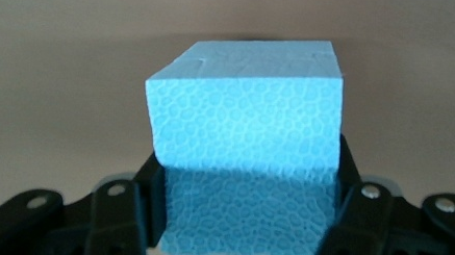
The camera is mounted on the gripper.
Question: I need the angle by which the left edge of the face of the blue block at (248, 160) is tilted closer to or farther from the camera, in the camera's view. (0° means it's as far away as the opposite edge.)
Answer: farther from the camera by 7°

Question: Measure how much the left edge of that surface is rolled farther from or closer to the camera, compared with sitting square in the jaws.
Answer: farther from the camera by 2°

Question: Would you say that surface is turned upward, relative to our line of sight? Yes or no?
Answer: no

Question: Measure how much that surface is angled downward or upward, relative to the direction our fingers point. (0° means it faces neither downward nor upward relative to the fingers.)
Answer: 0°

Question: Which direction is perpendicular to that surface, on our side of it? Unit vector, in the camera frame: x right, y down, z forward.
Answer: x=-0.16, y=0.40, z=-0.90

